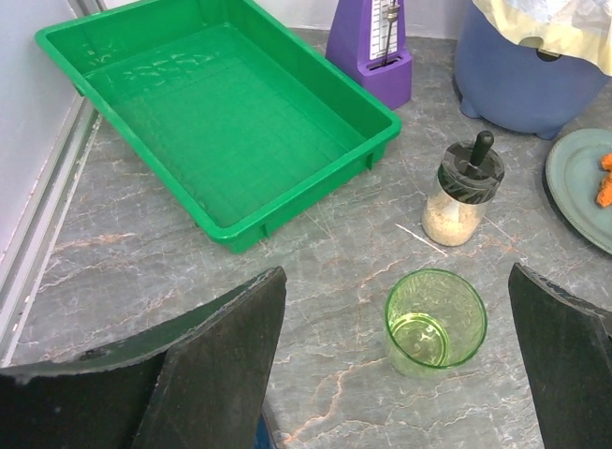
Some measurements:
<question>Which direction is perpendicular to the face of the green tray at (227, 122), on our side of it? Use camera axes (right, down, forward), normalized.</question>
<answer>[-0.05, -0.52, -0.85]</answer>
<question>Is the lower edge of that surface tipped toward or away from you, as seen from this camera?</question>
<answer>toward</answer>
